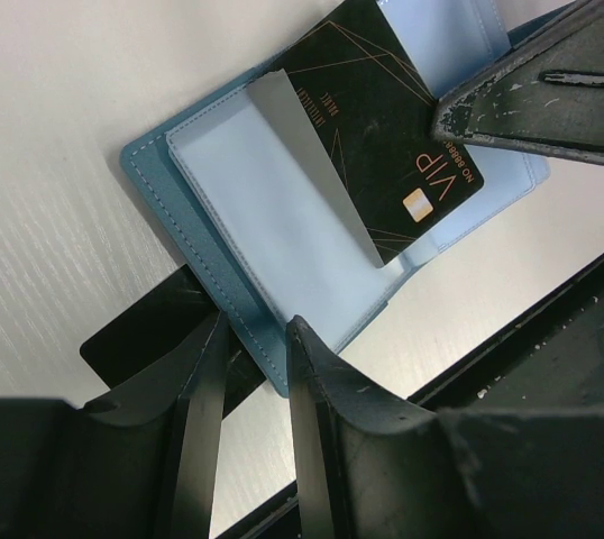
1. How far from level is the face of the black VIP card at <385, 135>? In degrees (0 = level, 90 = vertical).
16 deg
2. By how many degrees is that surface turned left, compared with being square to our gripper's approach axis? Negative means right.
-15
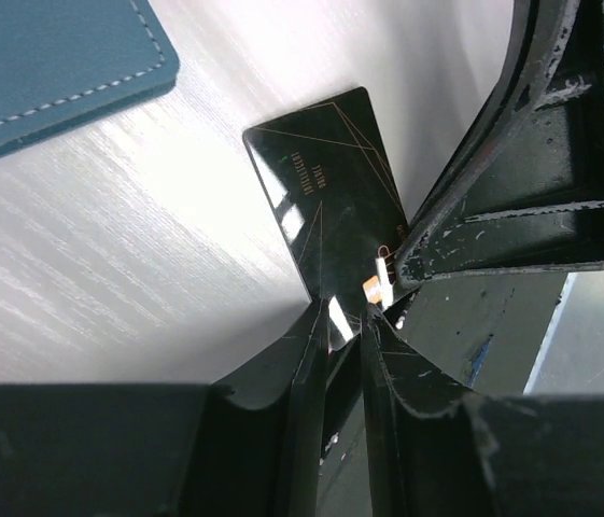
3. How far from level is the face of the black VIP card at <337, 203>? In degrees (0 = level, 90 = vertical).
1 deg
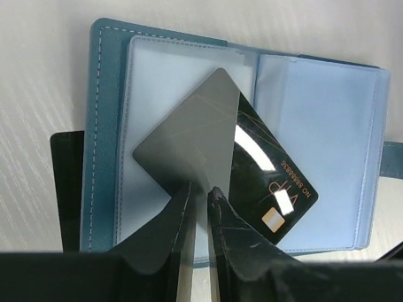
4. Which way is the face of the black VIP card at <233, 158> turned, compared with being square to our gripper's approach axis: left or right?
right
